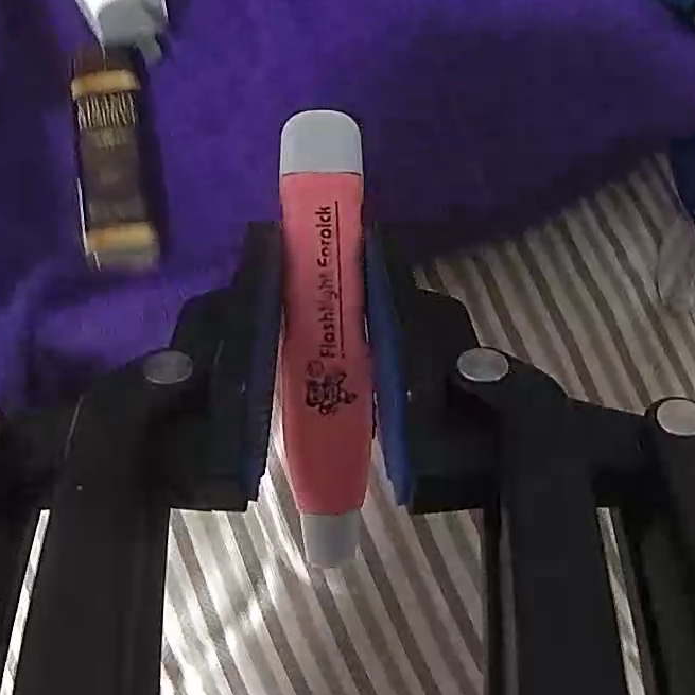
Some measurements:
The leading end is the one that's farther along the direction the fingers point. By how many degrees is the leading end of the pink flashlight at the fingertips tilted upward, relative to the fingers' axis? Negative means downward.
48

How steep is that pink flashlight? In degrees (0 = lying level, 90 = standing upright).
7°

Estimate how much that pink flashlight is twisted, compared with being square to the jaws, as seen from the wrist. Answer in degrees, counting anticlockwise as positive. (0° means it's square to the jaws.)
1

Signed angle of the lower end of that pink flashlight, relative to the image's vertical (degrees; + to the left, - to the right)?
-1

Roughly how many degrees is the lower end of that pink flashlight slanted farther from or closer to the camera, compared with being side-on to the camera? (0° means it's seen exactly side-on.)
4° closer

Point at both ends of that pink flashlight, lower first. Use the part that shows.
(x=329, y=568) and (x=323, y=110)

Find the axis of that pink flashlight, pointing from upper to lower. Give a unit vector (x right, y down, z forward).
[0.02, 1.00, -0.05]

